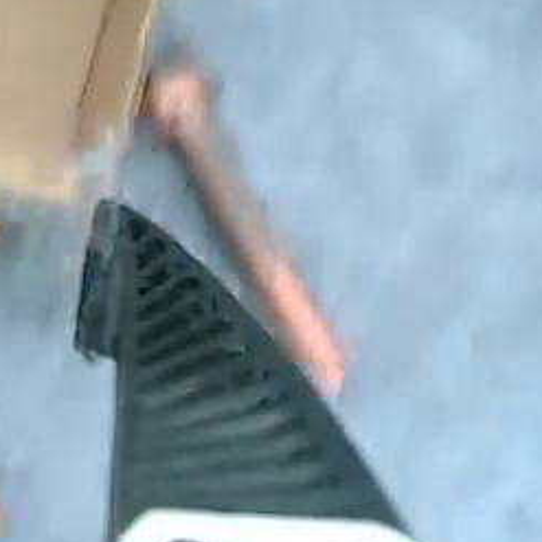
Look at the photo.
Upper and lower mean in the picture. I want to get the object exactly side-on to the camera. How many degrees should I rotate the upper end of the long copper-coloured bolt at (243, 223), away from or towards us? turn it 24 deg away from us
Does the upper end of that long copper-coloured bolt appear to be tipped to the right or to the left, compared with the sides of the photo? left
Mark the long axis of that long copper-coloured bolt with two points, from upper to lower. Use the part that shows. (156, 72) and (340, 391)
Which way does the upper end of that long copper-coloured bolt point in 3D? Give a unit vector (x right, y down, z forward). [-0.42, -0.79, -0.44]
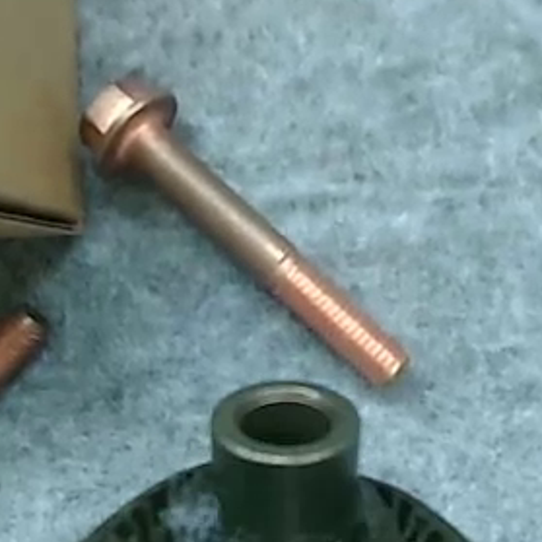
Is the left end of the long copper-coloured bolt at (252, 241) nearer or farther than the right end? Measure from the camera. farther
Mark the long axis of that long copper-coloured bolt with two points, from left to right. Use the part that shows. (96, 97) and (398, 375)
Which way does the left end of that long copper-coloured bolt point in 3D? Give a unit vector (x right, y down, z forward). [-0.73, -0.67, 0.13]
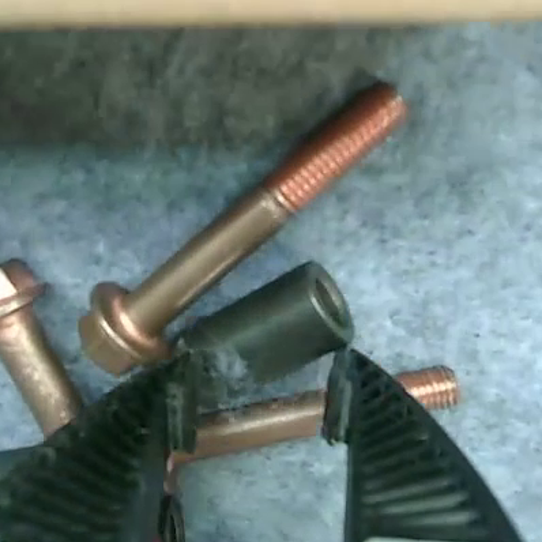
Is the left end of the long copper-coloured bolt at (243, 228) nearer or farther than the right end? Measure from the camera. farther
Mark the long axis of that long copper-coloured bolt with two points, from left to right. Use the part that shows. (91, 358) and (399, 94)
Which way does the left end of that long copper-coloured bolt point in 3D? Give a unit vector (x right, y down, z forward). [-0.75, 0.63, 0.20]
